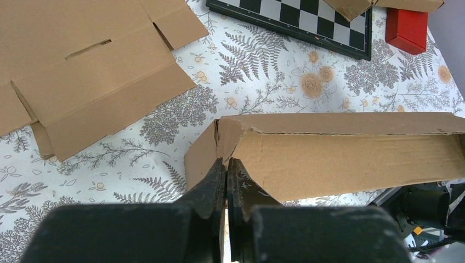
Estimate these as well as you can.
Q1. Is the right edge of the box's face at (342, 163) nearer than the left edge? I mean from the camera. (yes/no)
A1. no

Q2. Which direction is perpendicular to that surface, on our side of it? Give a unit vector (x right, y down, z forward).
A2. [0.26, -0.19, -0.95]

